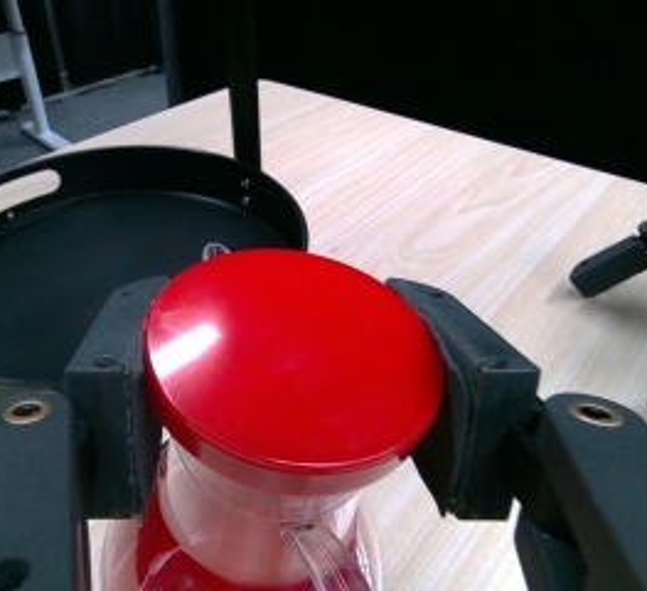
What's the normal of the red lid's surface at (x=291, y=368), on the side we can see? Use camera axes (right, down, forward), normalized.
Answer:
(0.17, -0.75, -0.64)
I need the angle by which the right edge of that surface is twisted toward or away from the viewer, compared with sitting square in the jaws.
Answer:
3 degrees away
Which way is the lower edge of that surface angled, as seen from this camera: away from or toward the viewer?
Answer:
Toward
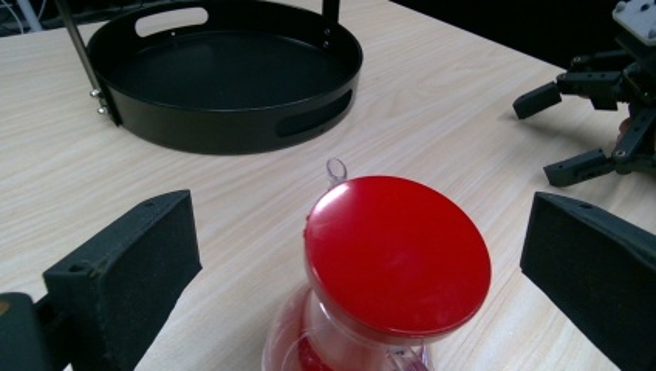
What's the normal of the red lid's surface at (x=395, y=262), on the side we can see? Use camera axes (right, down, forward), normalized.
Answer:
(0.08, -0.65, -0.76)
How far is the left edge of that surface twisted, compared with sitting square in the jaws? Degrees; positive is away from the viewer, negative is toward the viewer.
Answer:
-4
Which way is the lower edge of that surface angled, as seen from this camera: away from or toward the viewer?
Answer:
Toward
